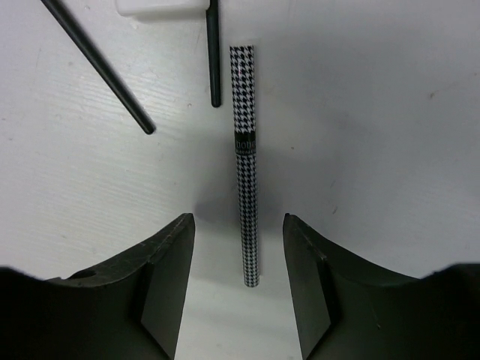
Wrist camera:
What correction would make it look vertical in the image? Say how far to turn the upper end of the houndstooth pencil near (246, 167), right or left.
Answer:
Turn it 2 degrees right.
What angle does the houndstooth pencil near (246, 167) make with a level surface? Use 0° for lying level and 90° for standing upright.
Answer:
1 degree.
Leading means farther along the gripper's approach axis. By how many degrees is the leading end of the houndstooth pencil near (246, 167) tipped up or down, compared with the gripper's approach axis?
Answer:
70 degrees up.
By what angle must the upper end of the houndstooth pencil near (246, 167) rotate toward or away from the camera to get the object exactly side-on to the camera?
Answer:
Turn it 31 degrees away from the camera.
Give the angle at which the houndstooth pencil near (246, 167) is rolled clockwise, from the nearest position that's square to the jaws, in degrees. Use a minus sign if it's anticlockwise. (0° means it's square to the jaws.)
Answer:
-2
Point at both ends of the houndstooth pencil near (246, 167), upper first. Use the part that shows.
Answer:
(242, 45) and (251, 286)
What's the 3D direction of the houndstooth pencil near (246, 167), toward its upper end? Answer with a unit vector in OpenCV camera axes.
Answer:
x=-0.04, y=-0.87, z=-0.48
